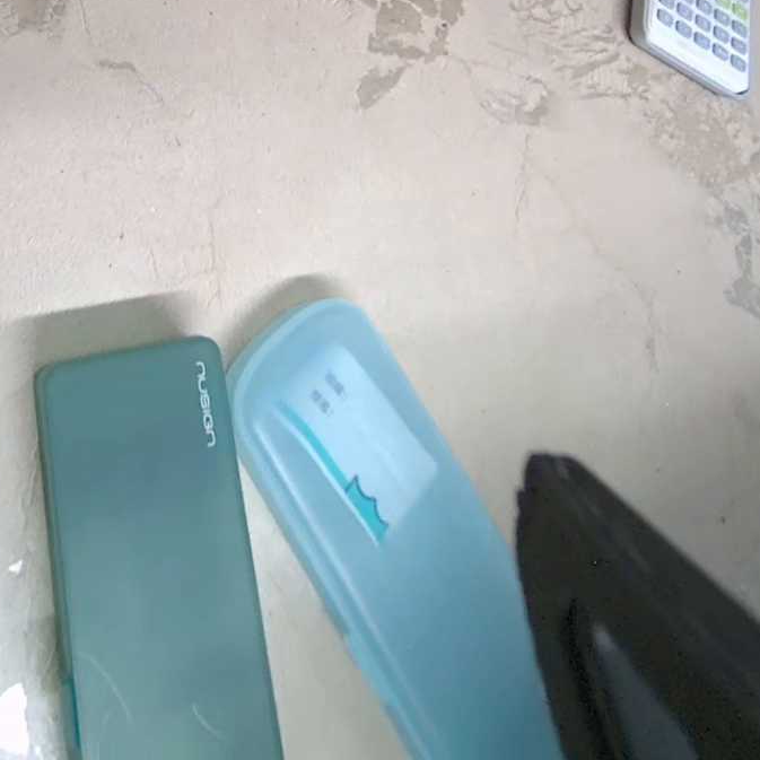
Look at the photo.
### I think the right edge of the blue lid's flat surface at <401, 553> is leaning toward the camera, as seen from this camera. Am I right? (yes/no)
no

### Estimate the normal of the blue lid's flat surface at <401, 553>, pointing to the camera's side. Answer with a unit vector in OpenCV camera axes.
(0.56, 0.00, -0.83)

